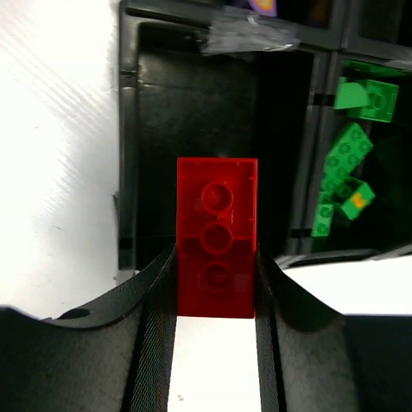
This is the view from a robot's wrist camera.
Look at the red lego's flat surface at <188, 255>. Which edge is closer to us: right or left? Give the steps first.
Normal (right, down, forward): x=-0.15, y=-0.01, z=-0.99
Result: Right
